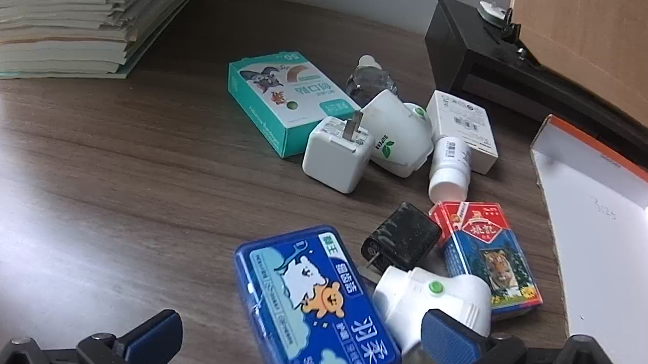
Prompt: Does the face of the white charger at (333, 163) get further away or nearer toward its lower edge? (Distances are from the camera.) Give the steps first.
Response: Normal (right, down, forward): (-0.43, 0.56, -0.71)
Result: further away

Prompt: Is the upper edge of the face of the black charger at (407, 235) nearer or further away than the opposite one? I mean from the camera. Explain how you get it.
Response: Normal (right, down, forward): (0.19, -0.69, -0.70)
Result: further away

